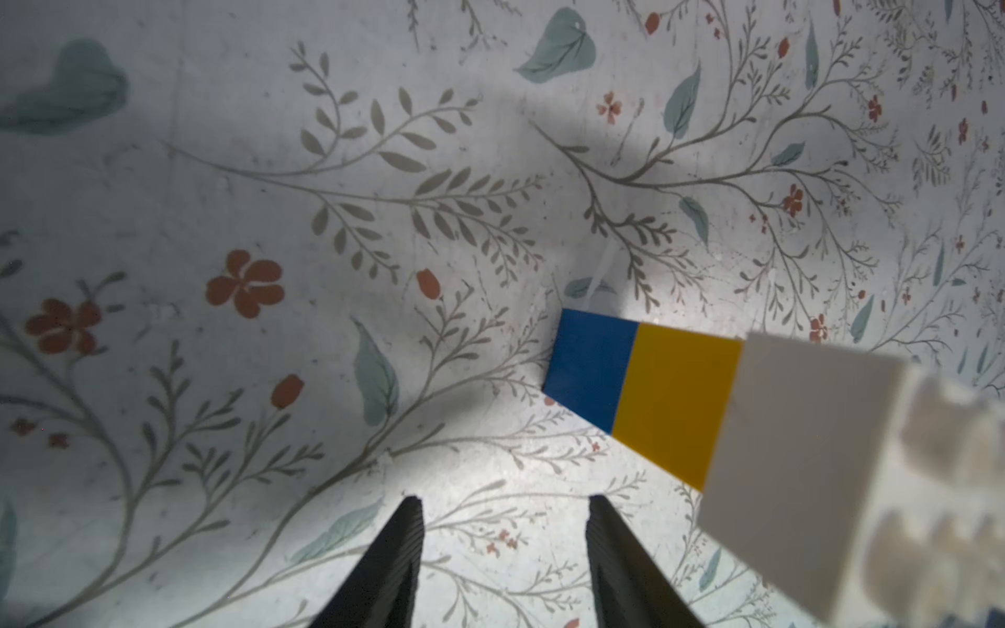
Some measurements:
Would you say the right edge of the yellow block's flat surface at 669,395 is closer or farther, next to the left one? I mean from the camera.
closer
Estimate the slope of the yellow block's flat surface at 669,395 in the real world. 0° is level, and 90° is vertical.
89 degrees
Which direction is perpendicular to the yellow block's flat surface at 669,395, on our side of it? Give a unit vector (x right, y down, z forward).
x=-0.88, y=-0.18, z=-0.43
